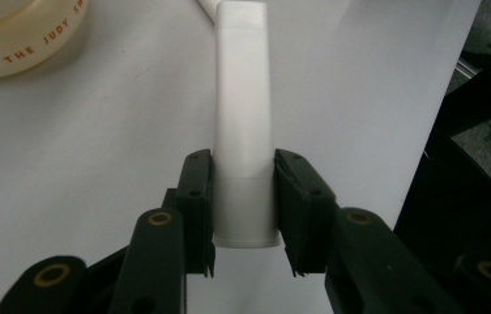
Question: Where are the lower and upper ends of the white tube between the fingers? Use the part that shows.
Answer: (246, 246) and (243, 0)

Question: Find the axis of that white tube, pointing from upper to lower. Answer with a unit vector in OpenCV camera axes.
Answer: [0.01, 0.99, -0.15]

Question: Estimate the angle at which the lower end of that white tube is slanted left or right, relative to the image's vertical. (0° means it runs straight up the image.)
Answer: 1 deg right

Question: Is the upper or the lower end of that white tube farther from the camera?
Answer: upper

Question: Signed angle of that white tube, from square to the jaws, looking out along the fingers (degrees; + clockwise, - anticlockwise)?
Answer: 0

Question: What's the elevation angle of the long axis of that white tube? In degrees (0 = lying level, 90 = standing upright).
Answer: 4 deg

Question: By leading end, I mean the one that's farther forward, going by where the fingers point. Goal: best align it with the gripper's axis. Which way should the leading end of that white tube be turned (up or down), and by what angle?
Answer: turn it 64 deg down

